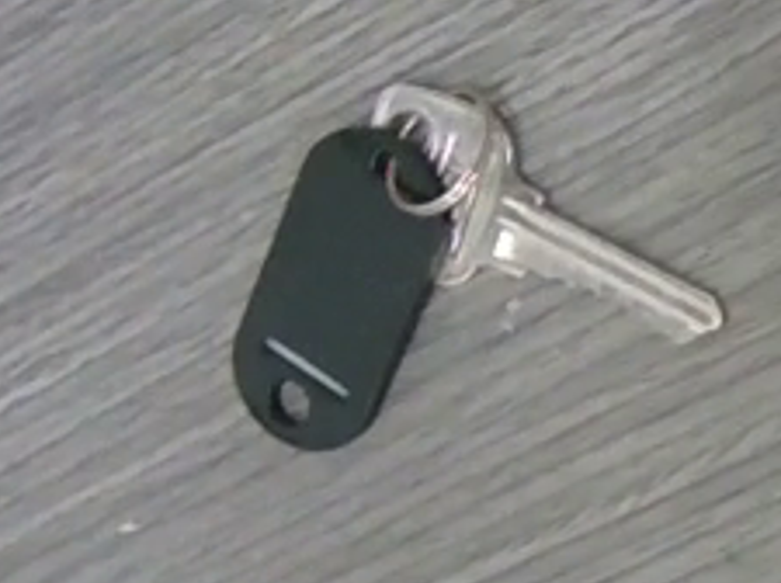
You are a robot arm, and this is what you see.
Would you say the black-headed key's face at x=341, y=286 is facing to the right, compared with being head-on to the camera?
no
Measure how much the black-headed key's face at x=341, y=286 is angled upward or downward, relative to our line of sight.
down by 11 degrees
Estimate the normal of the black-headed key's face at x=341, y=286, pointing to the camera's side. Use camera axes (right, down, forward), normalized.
(-0.62, 0.15, -0.77)
